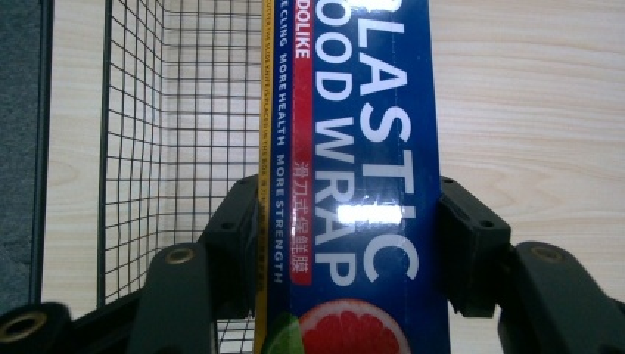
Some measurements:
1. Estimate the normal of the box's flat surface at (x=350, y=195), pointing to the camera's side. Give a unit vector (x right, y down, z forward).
(0.15, -0.21, -0.97)
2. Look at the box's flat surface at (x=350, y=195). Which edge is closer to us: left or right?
the left edge
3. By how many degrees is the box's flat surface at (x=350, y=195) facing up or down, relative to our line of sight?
up by 9 deg
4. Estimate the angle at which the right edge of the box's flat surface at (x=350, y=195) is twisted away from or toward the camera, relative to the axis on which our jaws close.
away from the camera by 9 deg
